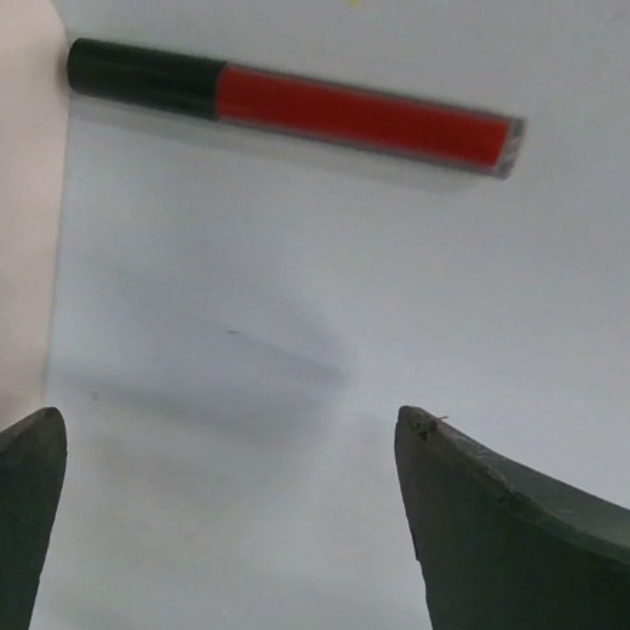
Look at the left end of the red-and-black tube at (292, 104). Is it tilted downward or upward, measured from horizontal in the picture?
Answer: up
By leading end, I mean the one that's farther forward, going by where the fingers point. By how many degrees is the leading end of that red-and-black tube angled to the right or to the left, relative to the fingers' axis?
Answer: left by 71°
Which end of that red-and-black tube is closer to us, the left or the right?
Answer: right
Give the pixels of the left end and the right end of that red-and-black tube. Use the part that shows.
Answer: (67, 60) and (517, 151)
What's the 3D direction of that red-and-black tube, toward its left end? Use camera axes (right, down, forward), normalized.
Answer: [-0.96, -0.26, 0.07]
